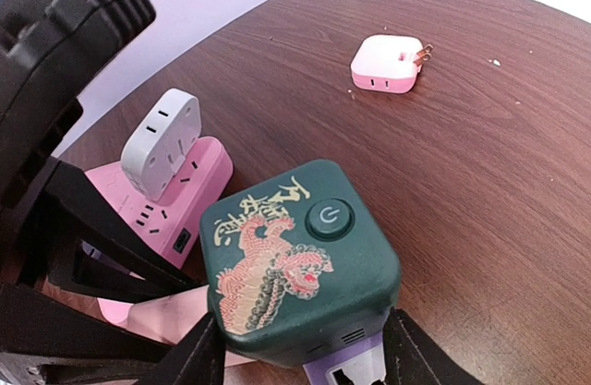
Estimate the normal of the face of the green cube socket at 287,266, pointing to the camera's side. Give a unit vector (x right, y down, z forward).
(-0.22, -0.57, -0.79)
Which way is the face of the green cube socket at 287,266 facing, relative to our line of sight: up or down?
up
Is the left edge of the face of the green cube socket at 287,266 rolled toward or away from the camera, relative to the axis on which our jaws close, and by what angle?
11 degrees away
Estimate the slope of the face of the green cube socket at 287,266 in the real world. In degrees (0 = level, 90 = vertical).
5 degrees
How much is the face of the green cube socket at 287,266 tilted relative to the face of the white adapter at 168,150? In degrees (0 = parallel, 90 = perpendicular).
64 degrees
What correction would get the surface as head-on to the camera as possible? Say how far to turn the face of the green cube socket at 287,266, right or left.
turn it 15 degrees right
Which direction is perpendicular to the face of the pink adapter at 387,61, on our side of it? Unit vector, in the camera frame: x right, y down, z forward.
(-0.28, -0.50, -0.82)
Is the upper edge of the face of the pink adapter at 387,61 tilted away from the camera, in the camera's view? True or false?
true
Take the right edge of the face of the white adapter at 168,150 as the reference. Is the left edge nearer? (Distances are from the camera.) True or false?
true
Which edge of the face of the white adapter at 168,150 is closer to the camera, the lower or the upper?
upper
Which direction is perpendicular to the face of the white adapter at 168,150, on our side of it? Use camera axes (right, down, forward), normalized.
(0.91, 0.42, 0.00)
